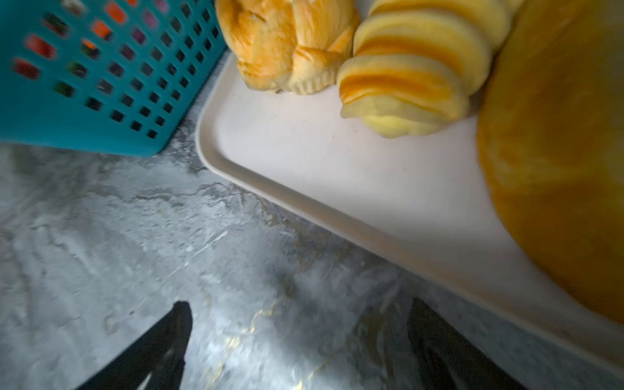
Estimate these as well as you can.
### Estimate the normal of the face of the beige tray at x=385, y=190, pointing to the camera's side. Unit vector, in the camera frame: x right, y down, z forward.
(-0.23, -0.20, -0.95)

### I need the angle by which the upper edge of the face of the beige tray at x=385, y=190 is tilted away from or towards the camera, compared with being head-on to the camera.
away from the camera by 12 degrees

